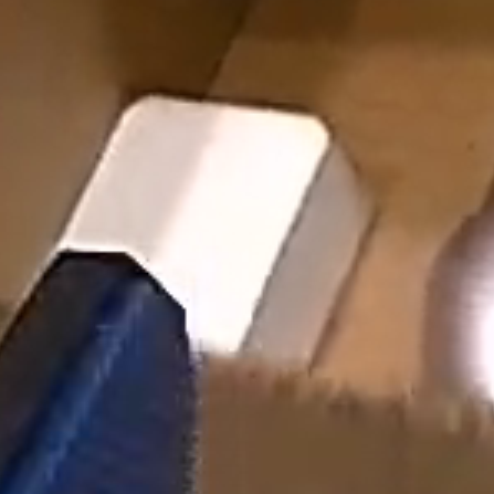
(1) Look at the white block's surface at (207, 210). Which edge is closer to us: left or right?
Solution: right
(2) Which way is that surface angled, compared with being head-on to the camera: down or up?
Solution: up
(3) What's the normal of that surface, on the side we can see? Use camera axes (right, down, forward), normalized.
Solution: (-0.41, -0.48, -0.77)
